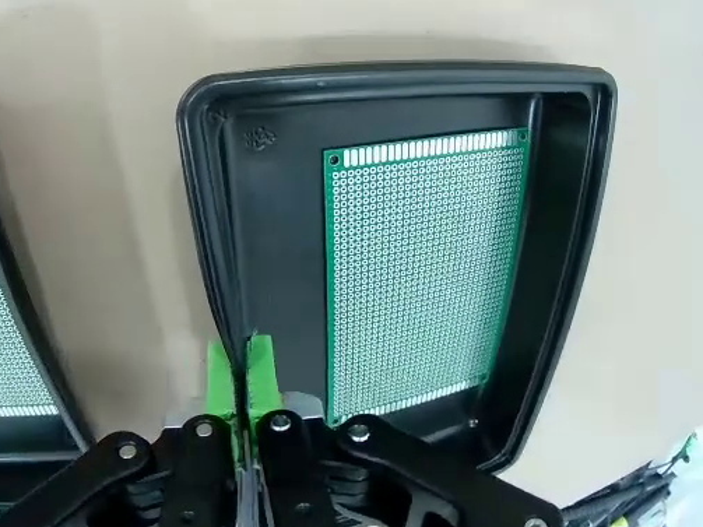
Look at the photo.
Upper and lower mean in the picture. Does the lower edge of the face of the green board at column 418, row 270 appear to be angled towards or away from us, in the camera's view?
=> Away from us
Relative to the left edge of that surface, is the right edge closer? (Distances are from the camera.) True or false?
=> False
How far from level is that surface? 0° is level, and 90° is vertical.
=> 2 degrees
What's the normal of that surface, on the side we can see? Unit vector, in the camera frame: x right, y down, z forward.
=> [0.32, 0.48, -0.81]
